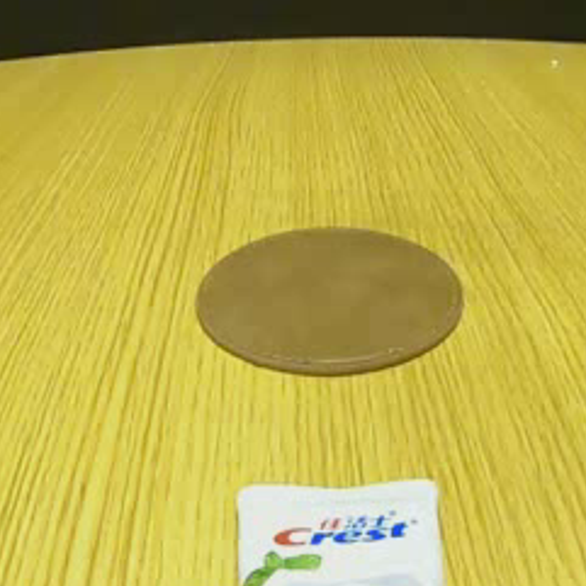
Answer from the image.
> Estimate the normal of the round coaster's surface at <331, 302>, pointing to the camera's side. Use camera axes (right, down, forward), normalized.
(-0.02, -0.81, -0.59)
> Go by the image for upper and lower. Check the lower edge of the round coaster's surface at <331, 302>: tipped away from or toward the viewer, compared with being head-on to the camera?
toward
